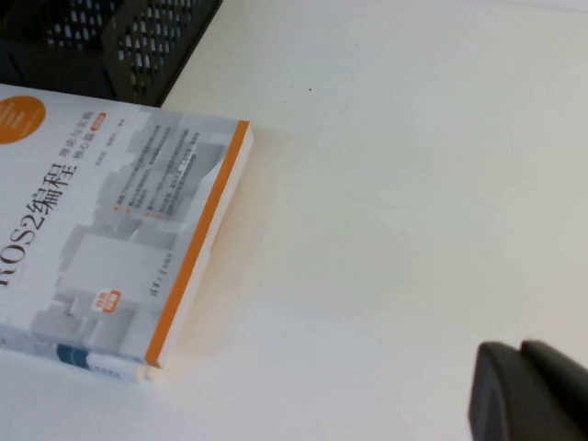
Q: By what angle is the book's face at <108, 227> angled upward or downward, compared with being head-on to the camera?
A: 36 degrees up.
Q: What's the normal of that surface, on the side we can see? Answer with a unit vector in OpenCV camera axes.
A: (-0.06, -0.56, -0.82)
